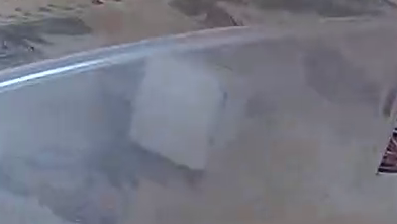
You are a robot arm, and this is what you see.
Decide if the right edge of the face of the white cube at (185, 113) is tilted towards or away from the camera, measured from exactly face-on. Away
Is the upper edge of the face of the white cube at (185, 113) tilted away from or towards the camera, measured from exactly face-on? Towards
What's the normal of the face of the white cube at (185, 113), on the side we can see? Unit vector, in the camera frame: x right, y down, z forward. (0.59, 0.54, -0.60)
